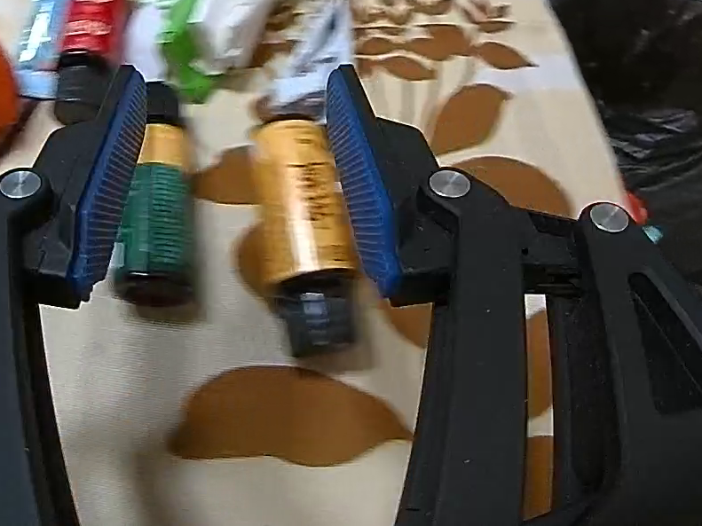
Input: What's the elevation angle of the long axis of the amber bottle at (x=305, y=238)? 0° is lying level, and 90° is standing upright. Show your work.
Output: Ends: lower (x=324, y=356); upper (x=284, y=117)
Axis, upper to lower (right, down, forward): [0.20, 0.96, -0.20]
Up: [0.17, -0.35, -0.92]
Result: 6°
